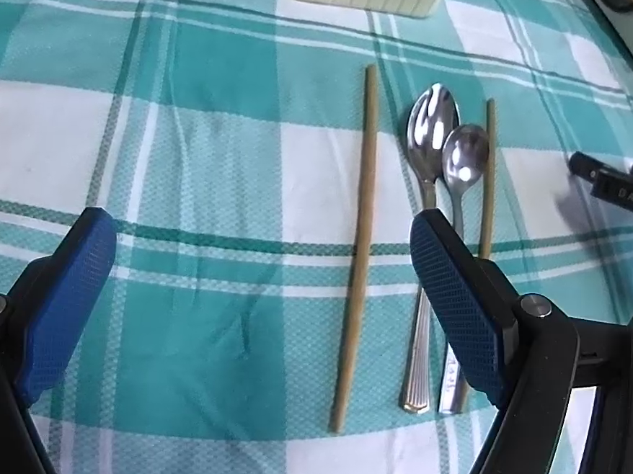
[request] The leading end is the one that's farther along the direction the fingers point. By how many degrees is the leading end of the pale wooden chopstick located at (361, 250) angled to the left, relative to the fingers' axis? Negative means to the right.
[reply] -14
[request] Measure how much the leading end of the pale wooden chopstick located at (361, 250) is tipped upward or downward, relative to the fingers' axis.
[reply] 32° upward
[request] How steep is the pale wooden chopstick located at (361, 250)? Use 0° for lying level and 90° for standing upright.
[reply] 0°
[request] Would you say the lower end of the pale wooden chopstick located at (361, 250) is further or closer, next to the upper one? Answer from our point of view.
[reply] closer
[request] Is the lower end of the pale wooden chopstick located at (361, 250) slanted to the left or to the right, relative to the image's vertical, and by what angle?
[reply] 6° to the left
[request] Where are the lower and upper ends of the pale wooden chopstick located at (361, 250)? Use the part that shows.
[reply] (335, 432) and (373, 65)
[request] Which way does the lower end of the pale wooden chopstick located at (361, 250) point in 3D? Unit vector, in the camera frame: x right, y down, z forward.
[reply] (-0.13, 0.89, -0.43)
